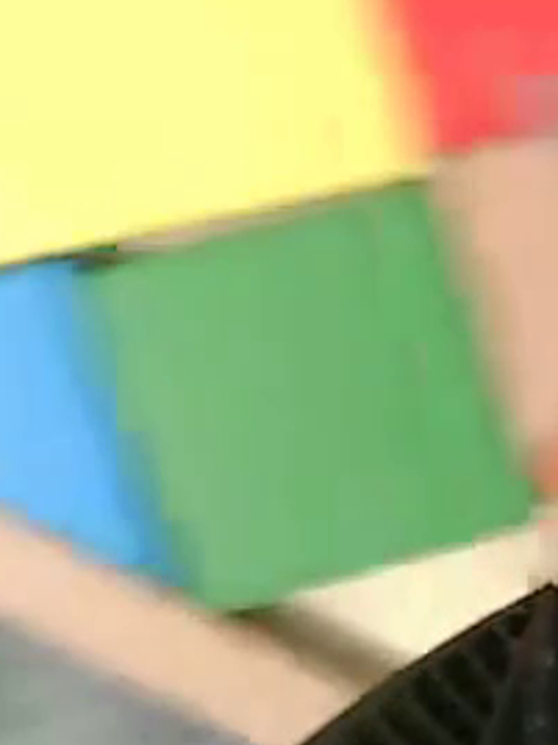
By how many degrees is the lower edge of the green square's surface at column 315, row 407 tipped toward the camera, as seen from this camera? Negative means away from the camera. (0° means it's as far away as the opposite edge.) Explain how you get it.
Normal (right, down, forward): [-0.19, 0.10, -0.98]
Result: -8
